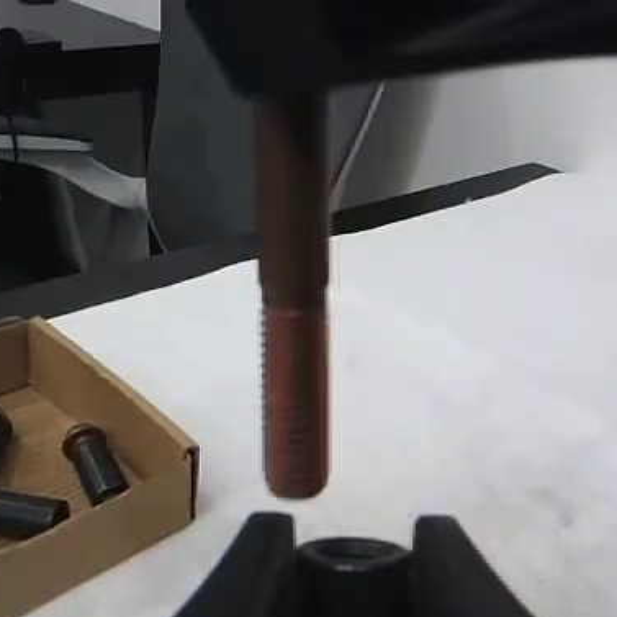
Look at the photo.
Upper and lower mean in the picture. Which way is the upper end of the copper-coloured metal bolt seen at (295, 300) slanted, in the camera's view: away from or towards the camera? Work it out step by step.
Ends: upper (291, 94); lower (299, 498)
Axis, lower to upper (right, down, forward): x=-0.01, y=-0.97, z=-0.26
Result: Towards the camera.
